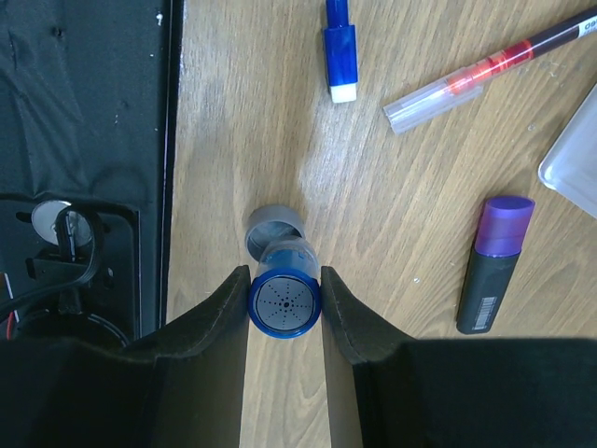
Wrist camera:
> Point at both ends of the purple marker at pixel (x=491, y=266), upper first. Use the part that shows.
(x=512, y=195) and (x=470, y=336)
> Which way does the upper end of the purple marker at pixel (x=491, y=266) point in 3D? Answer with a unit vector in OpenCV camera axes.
(-0.07, -0.82, -0.57)
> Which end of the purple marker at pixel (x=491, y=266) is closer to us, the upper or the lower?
the upper end
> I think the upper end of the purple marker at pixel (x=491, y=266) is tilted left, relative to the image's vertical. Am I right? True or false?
false
